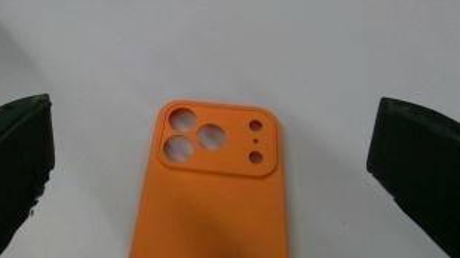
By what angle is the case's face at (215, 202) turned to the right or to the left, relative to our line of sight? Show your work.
Normal (right, down, forward): [0.07, -0.46, -0.89]
Result: 2 degrees right.
